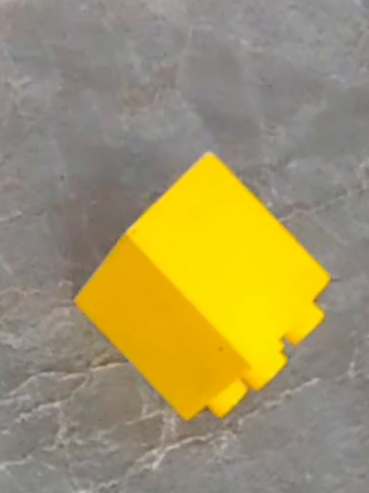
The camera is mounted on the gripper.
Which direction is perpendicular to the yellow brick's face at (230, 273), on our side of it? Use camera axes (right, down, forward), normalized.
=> [0.44, -0.45, -0.78]
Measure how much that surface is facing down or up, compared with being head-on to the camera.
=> 29° up
